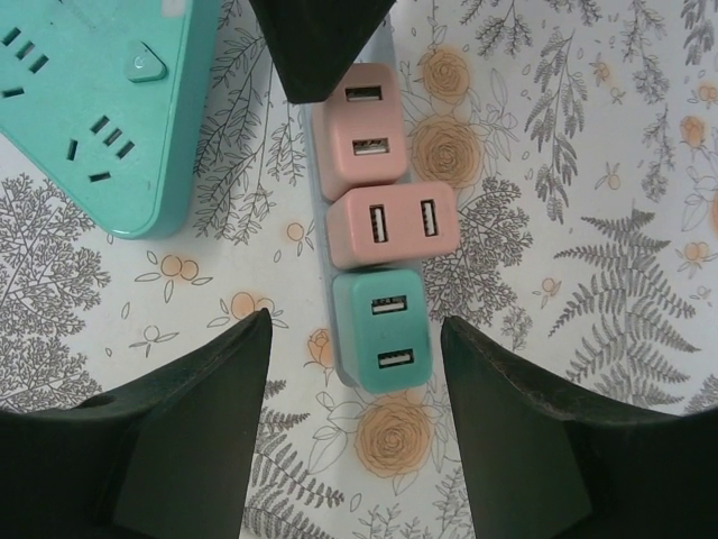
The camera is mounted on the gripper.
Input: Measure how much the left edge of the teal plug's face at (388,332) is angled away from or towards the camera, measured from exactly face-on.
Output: Towards by 17°.
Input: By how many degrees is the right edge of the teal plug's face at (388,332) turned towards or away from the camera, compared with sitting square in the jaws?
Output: Away by 13°.
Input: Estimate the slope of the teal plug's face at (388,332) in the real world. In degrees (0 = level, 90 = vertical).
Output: 2°.
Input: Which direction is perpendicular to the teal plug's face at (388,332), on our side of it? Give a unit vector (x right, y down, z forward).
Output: (0.22, 0.00, -0.98)
